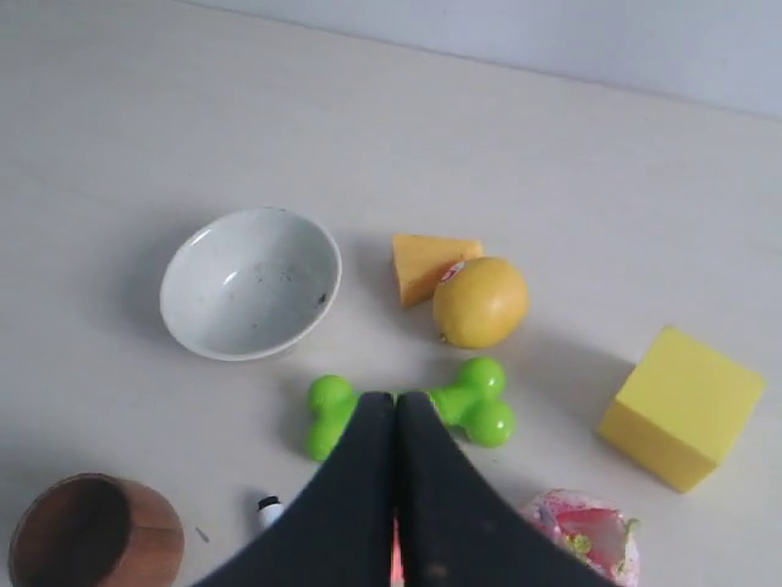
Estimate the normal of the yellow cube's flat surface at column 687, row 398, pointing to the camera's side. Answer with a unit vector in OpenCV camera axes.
[-0.10, -0.53, -0.84]
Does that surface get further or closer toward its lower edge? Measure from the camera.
closer
